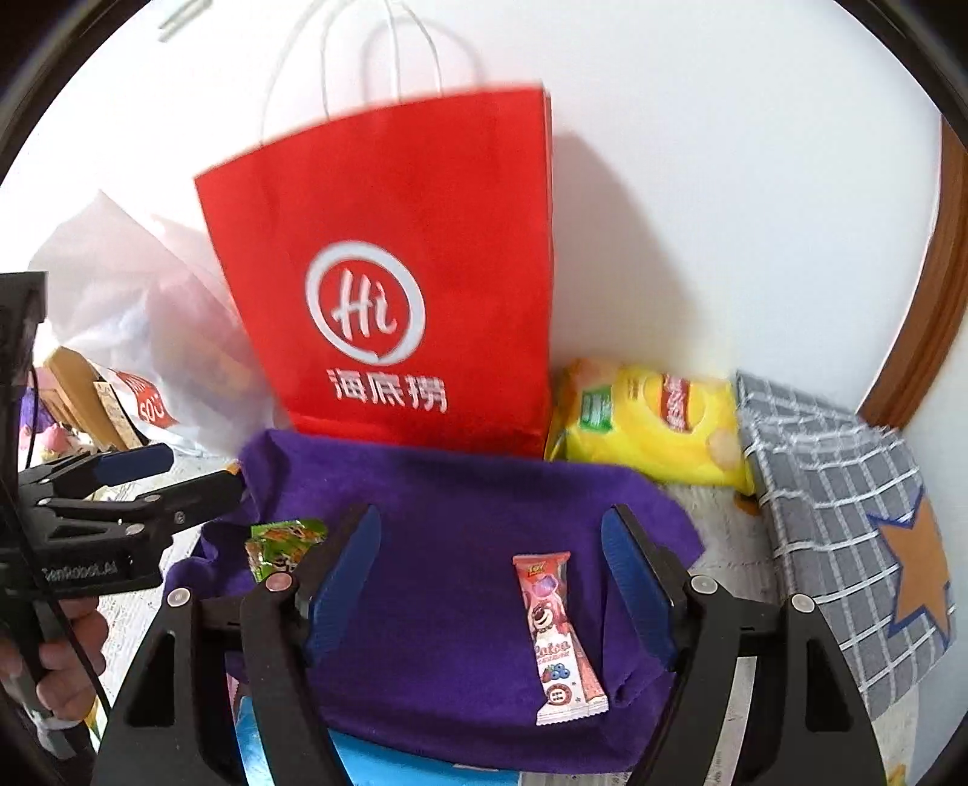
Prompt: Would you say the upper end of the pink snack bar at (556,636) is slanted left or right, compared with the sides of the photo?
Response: left

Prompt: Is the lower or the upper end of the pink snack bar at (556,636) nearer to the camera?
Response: lower

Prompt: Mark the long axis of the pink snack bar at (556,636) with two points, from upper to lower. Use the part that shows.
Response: (534,551) and (578,719)

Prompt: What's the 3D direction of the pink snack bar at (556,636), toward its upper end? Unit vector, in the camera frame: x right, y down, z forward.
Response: [-0.11, -0.49, 0.87]

